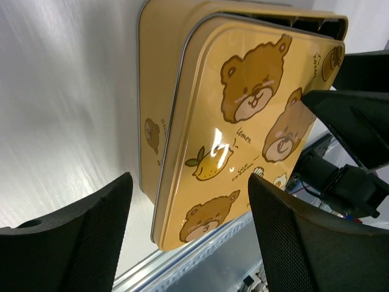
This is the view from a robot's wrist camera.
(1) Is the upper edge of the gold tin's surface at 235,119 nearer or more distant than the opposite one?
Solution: nearer
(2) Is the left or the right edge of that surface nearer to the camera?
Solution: left
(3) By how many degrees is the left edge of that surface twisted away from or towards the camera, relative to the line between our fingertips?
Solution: towards by 36 deg
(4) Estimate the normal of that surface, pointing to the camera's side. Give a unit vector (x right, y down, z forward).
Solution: x=0.59, y=0.53, z=-0.61
